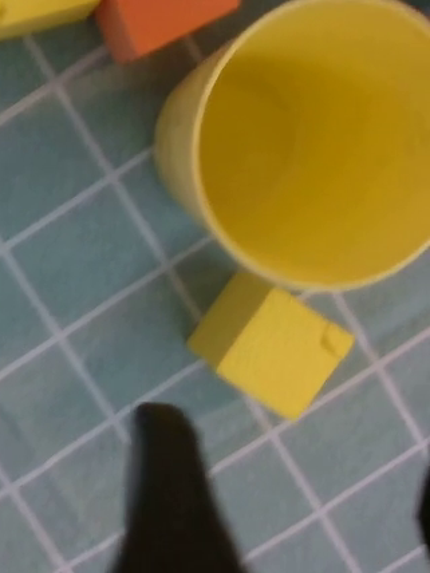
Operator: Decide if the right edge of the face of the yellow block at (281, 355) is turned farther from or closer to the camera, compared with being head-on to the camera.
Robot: Farther
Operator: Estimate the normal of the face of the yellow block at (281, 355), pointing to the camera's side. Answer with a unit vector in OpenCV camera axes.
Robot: x=0.27, y=0.14, z=-0.95
